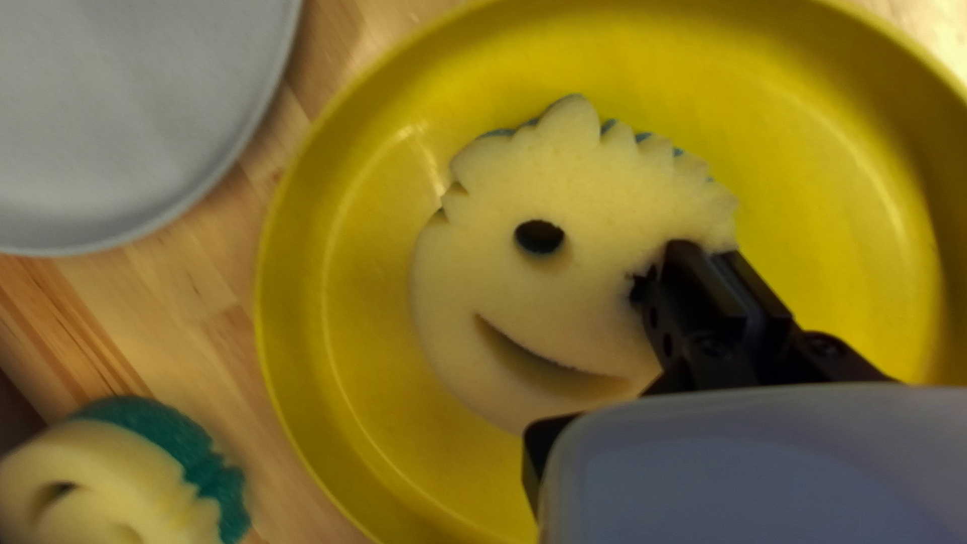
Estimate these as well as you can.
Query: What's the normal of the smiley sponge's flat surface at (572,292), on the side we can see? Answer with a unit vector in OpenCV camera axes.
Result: (-0.21, 0.36, -0.91)
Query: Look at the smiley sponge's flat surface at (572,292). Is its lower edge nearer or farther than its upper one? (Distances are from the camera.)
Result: Farther.
